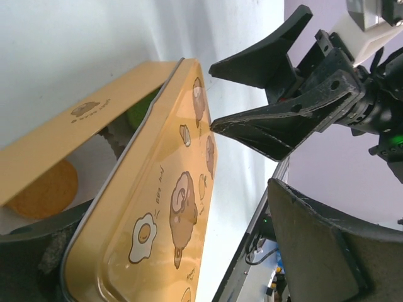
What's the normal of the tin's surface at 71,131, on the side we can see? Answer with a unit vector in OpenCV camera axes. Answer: x=-0.16, y=-0.78, z=-0.60
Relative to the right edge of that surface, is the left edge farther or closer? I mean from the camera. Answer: farther
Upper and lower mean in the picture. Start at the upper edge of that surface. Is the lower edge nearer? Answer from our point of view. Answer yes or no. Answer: yes
